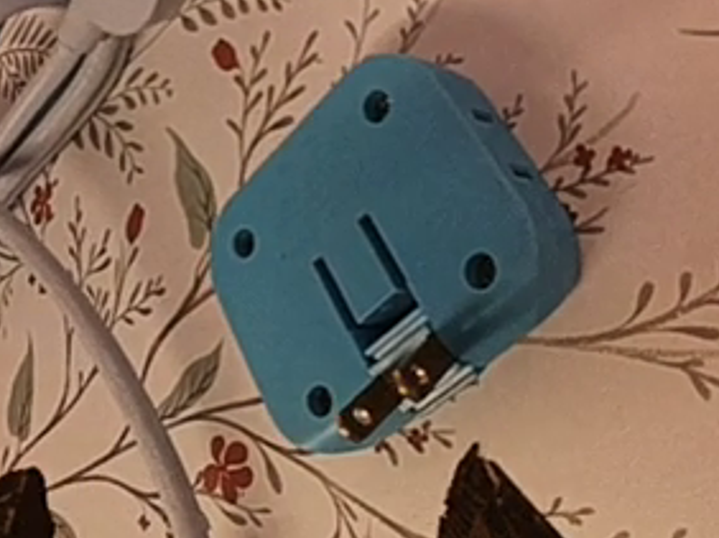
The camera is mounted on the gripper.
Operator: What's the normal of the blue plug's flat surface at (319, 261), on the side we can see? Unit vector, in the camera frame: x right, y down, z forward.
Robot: (-0.54, -0.08, -0.84)
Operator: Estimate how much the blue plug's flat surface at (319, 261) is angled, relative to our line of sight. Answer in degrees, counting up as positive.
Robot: 7
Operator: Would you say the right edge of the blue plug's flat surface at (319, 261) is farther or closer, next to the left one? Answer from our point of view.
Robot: Closer.
